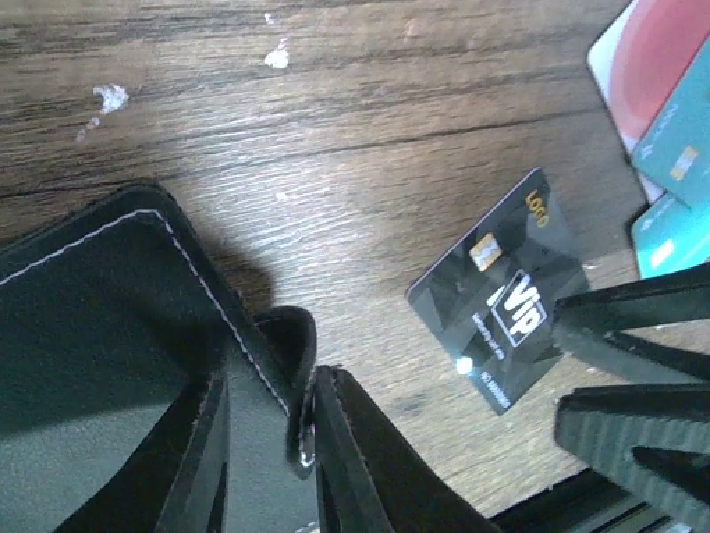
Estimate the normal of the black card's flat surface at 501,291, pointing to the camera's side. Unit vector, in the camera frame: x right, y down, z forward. [0.52, 0.47, -0.71]
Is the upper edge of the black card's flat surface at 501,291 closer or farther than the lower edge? Closer
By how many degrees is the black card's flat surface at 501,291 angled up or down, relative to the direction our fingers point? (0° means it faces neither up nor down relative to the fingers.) 0 deg
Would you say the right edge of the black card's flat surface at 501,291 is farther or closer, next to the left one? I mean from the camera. Farther
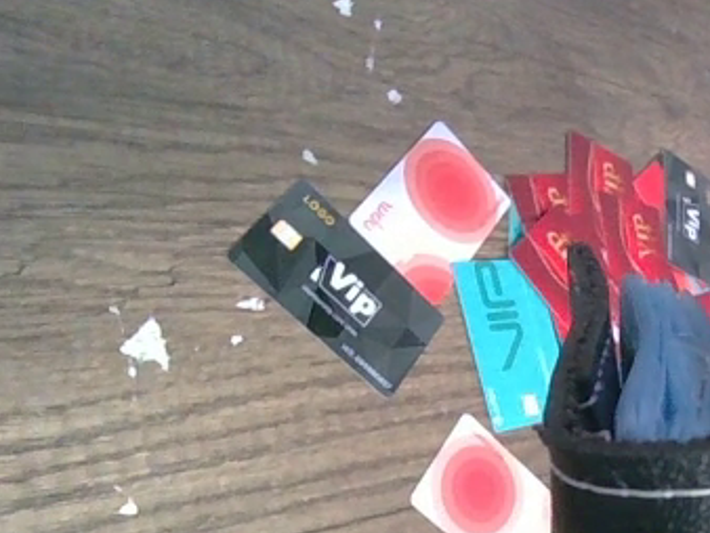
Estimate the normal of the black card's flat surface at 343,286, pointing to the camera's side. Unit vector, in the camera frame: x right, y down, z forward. [0.49, -0.33, -0.81]
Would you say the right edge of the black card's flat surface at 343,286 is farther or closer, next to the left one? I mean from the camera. Farther
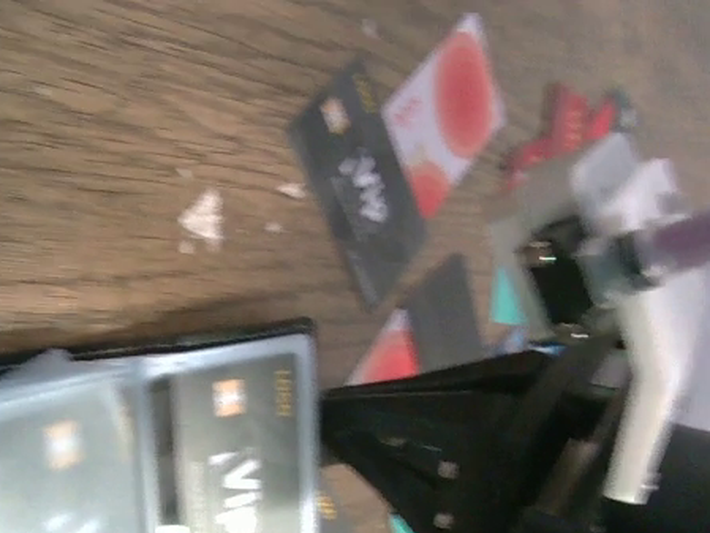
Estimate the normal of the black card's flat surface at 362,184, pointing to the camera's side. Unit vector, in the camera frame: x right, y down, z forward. [0.79, -0.01, -0.61]
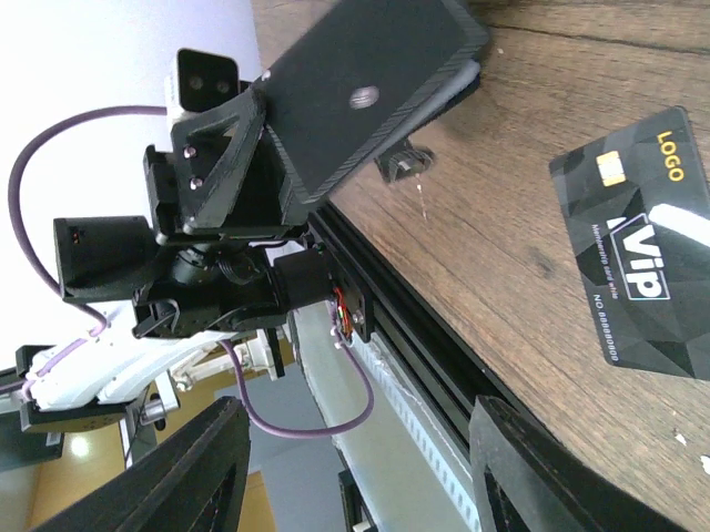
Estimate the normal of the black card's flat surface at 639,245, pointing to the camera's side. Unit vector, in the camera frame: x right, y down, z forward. [-0.91, 0.27, -0.31]
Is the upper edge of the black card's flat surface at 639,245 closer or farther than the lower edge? Closer
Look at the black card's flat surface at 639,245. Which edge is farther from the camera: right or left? Left
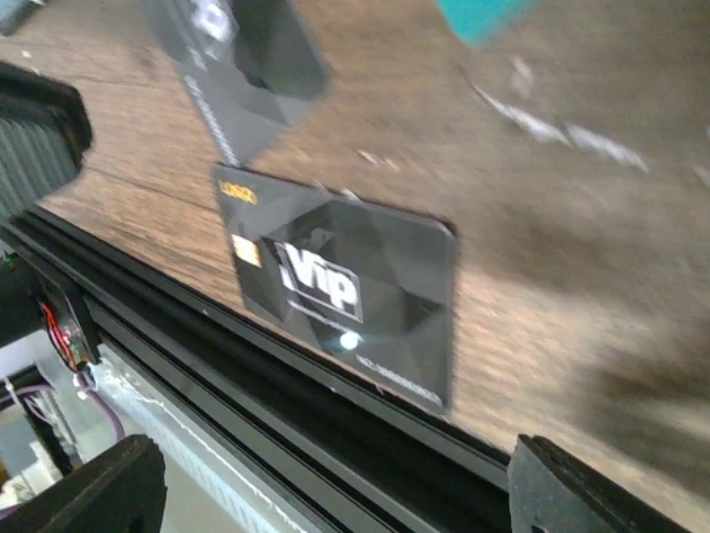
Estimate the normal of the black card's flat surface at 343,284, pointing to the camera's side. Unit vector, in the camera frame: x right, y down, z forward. [-0.67, 0.42, -0.61]
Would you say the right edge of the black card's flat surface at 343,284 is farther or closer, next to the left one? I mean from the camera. Closer
